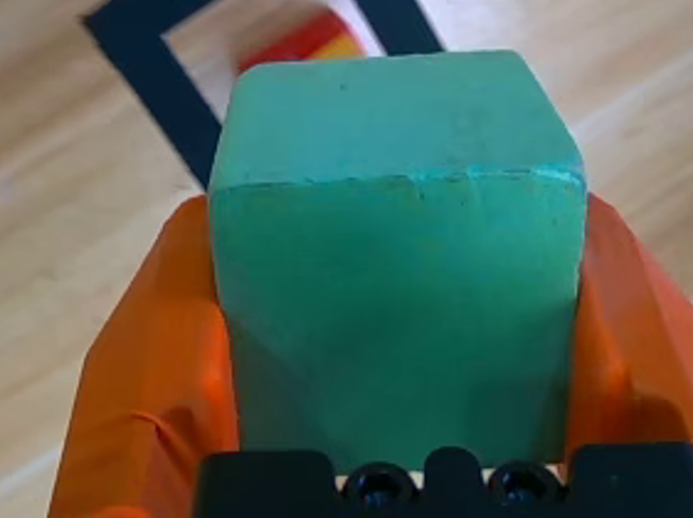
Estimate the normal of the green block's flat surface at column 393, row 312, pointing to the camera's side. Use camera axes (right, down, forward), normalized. (0.04, 0.54, -0.84)
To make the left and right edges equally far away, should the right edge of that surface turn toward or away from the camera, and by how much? turn it 6 deg toward the camera
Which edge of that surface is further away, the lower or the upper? lower
